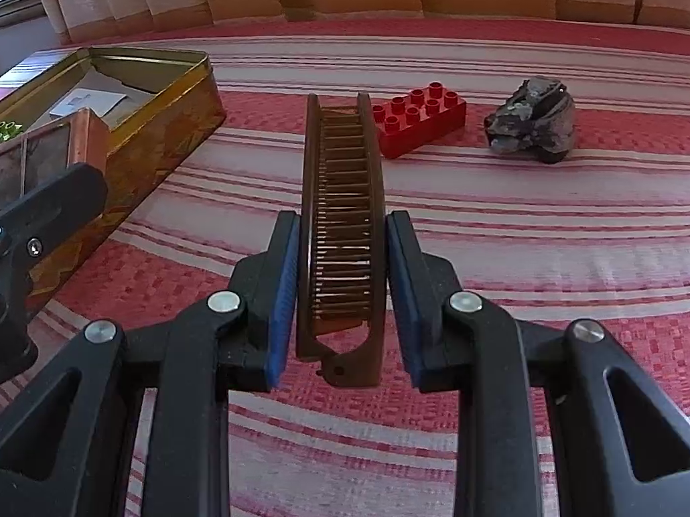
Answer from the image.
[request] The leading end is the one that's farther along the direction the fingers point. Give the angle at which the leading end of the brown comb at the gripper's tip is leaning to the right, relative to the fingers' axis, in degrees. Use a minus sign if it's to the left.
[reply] 1
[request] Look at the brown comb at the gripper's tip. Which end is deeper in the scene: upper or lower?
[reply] the upper end
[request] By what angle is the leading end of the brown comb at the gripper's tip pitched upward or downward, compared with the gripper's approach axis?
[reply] upward by 35°
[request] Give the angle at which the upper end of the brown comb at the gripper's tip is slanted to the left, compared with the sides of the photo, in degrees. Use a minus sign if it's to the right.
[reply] 0
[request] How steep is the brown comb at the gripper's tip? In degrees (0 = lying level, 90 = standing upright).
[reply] 16°
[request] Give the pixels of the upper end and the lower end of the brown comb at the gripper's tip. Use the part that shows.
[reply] (342, 93) and (340, 389)
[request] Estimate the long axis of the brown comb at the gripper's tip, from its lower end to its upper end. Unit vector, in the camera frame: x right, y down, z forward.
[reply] [0.00, -0.94, 0.35]
